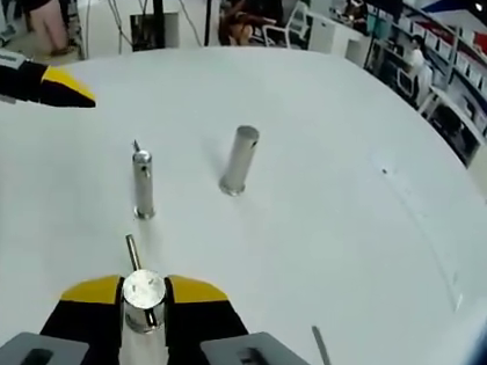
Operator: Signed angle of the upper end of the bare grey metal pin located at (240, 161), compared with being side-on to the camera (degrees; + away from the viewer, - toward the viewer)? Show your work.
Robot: Ends: upper (250, 126); lower (229, 194)
Axis, lower to upper (right, down, forward): [0.26, -0.69, -0.68]
Result: -39
